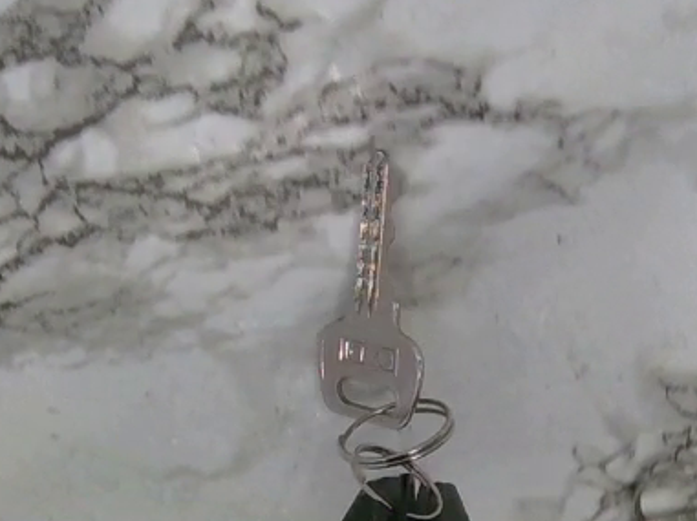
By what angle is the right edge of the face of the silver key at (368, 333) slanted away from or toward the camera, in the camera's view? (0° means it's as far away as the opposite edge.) 13° toward
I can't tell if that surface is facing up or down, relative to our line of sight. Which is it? down
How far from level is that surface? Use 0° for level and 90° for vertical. 8°
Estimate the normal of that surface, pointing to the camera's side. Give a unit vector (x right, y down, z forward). x=-0.25, y=0.16, z=-0.96
